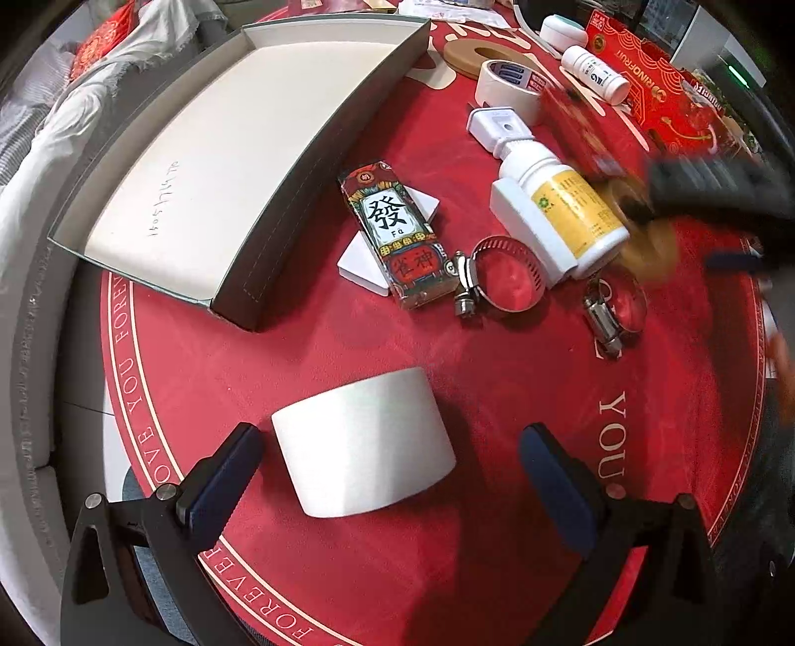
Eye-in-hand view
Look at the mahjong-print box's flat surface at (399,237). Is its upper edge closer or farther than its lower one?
Farther
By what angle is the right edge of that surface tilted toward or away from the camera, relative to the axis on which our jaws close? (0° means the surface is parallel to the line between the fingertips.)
Toward by 1 degree
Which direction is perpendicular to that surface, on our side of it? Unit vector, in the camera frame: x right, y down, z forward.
(0.03, -0.27, -0.96)
